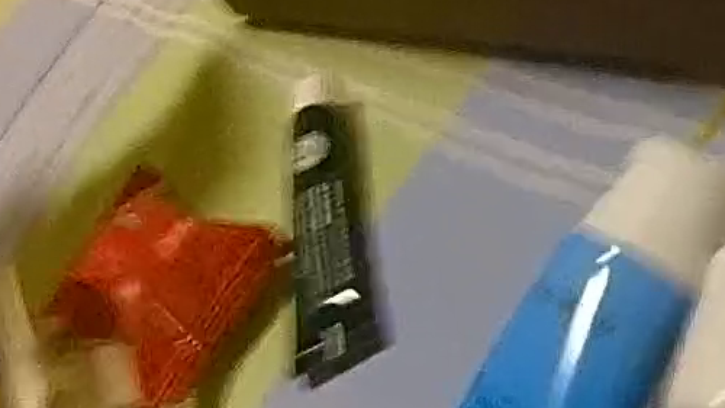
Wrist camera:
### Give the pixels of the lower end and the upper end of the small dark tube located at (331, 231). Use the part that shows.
(346, 384) and (325, 78)

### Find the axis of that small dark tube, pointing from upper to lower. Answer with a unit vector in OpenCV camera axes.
[0.08, 0.80, -0.59]

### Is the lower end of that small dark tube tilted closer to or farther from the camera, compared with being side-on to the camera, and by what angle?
Closer to the camera by 36 degrees

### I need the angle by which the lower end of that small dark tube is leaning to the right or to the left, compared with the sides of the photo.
To the right by 4 degrees

